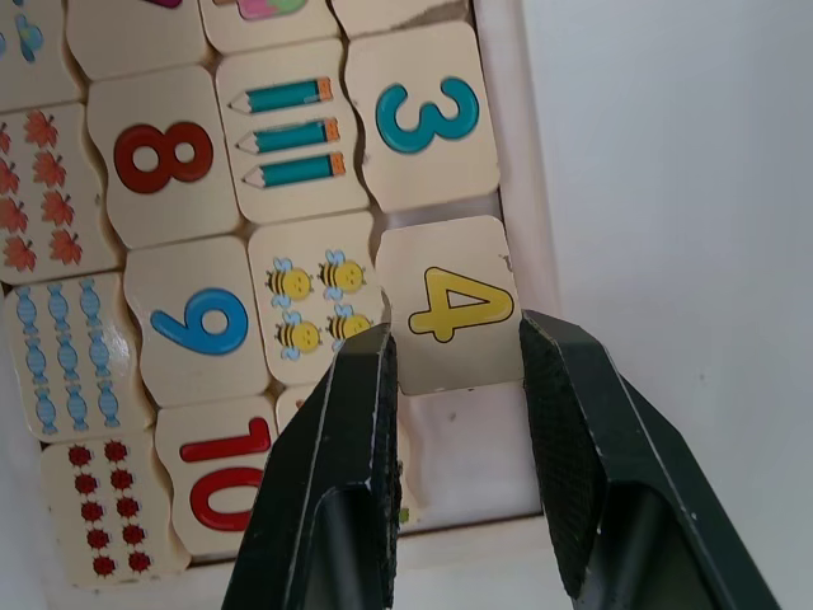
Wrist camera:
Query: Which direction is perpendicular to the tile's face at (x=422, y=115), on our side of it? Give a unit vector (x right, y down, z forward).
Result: x=0.01, y=0.12, z=-0.99
